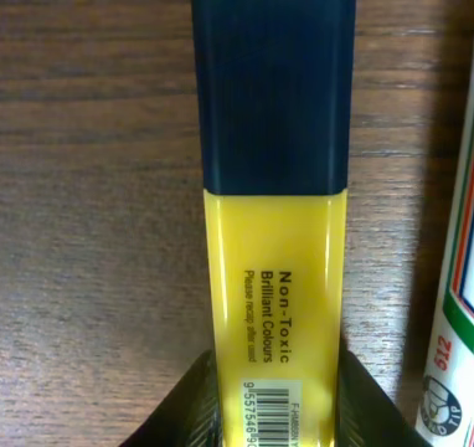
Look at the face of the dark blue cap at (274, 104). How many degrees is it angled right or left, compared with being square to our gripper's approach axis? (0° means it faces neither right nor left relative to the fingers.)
1 deg left

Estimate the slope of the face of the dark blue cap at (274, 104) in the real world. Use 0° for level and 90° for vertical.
2 deg

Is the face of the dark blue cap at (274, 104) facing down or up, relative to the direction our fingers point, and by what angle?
7 deg up

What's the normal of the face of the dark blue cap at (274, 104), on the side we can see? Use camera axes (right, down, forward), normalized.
[-0.12, 0.30, -0.95]

